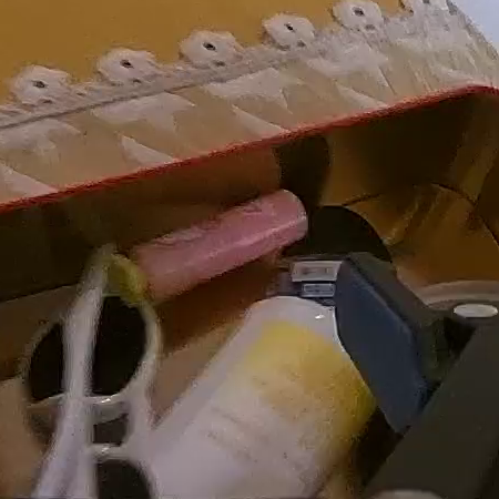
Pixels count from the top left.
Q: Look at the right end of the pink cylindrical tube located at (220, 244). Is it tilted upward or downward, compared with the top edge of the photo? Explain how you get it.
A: Ends: right (304, 210); left (137, 278)
Result: Upward.
